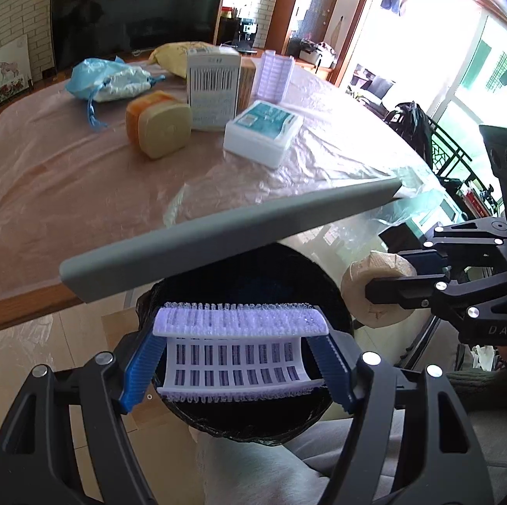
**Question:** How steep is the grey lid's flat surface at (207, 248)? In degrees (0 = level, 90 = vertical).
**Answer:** 87°.

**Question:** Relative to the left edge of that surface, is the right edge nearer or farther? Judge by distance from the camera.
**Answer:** Farther.

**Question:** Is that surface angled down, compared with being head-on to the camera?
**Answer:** Yes.

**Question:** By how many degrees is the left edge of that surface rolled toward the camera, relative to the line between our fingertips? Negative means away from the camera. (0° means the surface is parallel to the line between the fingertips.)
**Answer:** 25

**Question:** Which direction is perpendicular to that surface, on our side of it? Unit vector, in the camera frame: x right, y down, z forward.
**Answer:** x=0.46, y=0.78, z=-0.42

